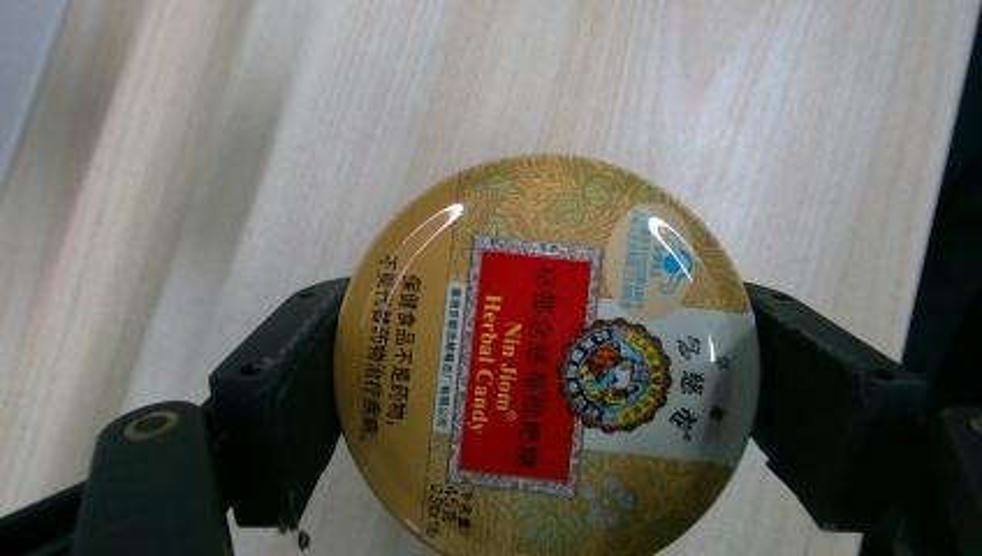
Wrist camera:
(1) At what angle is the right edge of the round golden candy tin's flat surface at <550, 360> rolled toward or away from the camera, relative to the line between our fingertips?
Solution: 2° toward.
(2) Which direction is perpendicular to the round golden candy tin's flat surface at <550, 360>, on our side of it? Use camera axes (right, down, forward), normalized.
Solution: (-0.03, -0.02, -1.00)
